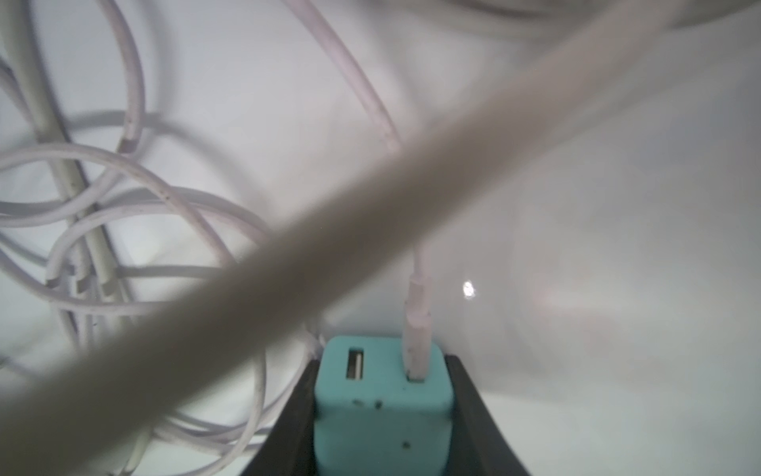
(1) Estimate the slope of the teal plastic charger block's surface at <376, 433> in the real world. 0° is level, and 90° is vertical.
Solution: 8°.
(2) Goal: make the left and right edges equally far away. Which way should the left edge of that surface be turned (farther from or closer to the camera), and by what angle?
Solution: Turn it 2° farther from the camera.
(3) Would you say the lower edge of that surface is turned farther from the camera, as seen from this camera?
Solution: Yes.
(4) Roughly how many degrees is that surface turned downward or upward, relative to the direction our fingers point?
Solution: 15° upward.
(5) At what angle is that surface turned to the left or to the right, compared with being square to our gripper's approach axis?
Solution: 1° to the right.
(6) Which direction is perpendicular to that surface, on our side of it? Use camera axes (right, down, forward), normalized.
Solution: x=0.04, y=0.23, z=-0.97
